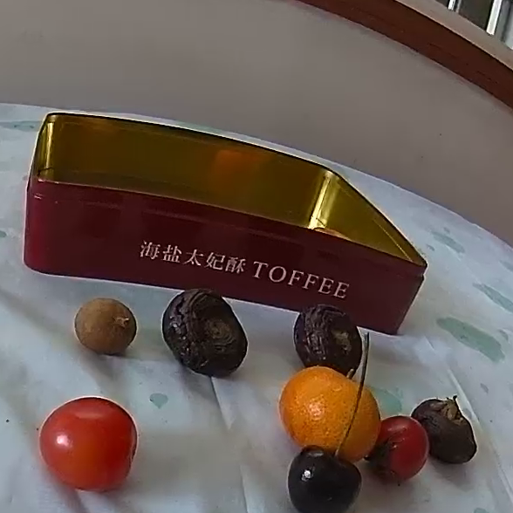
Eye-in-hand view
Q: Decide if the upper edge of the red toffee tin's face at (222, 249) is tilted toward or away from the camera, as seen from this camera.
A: toward
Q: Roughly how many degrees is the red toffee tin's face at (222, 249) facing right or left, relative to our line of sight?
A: right by 13 degrees
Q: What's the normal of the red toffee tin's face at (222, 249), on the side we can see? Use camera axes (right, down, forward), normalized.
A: [0.25, 0.43, -0.87]
